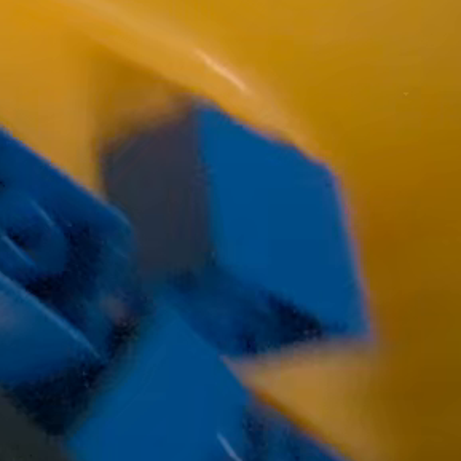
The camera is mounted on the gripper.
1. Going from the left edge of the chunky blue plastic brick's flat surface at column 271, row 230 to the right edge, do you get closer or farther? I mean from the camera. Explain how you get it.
Normal (right, down, forward): x=0.67, y=-0.38, z=-0.64
Result: farther
